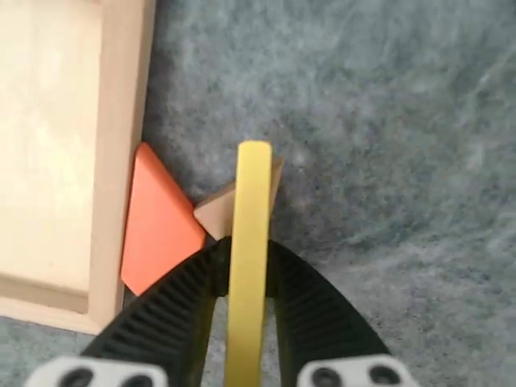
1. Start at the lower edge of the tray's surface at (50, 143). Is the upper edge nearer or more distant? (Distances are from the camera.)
nearer
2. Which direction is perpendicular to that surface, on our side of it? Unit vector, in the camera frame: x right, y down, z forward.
(-0.06, 0.45, -0.89)
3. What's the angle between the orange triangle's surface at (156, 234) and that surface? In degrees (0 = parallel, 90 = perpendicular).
3 degrees
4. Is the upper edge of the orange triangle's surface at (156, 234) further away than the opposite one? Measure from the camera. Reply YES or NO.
NO
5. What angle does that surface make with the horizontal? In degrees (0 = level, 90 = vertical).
1 degree
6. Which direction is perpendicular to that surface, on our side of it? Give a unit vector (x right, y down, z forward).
(-0.01, 0.45, -0.89)
